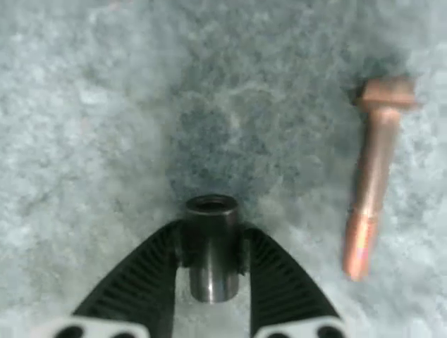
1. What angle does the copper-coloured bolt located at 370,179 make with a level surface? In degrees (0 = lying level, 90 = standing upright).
3 degrees.
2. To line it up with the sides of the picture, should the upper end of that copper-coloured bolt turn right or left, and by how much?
Turn it 11 degrees left.
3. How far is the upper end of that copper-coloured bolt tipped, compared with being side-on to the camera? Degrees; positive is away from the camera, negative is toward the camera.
-21
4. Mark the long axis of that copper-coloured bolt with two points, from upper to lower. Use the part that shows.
390,76 and 351,279
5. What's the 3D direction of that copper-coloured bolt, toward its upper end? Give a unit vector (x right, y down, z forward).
[0.02, -0.94, -0.34]
